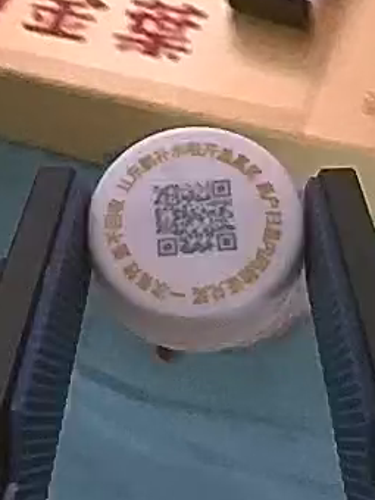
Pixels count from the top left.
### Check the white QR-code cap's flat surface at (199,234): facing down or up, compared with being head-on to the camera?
Up

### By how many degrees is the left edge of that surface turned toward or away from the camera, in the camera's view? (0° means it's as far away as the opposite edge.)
Away from the camera by 4°

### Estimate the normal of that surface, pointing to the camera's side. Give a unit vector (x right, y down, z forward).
(-0.07, -0.35, -0.93)

